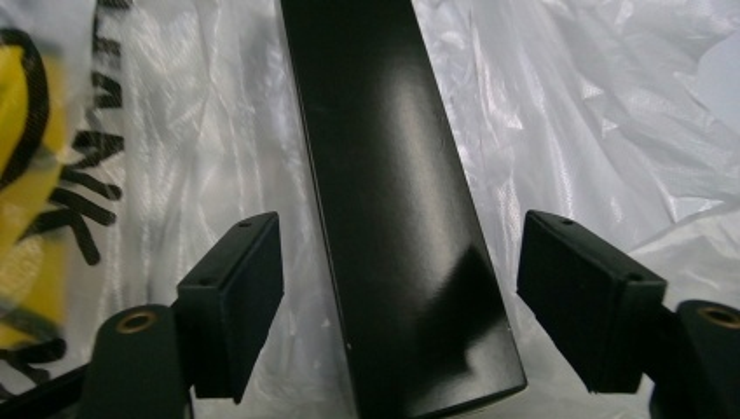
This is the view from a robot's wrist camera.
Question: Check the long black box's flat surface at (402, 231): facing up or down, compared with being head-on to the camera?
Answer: up

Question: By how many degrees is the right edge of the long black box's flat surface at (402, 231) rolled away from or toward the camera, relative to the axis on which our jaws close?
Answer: away from the camera by 8°

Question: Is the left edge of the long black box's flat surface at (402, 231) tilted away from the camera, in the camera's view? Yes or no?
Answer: no

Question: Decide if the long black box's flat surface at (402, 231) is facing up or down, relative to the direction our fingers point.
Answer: up

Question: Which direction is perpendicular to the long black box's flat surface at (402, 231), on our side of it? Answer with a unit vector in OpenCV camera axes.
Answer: [0.15, -0.29, -0.95]

